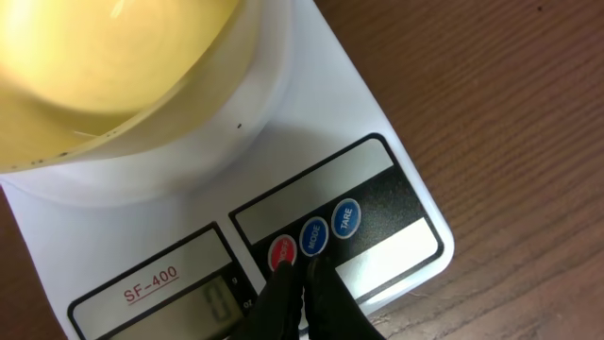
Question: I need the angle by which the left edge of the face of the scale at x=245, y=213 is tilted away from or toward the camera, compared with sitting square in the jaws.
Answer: 0 degrees.

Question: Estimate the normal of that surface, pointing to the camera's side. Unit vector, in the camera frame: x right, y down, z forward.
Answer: (-0.01, -0.05, -1.00)

